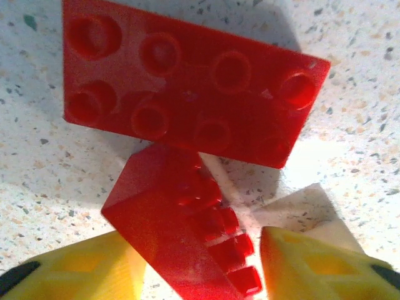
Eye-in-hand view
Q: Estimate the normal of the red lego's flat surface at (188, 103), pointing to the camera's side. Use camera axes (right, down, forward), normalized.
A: x=-0.02, y=0.40, z=-0.92
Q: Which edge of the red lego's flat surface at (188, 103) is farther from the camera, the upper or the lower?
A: the lower edge
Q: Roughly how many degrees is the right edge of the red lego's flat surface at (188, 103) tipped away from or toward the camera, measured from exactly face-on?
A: 4 degrees toward the camera
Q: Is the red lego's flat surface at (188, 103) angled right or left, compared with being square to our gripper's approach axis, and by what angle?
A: 0 degrees
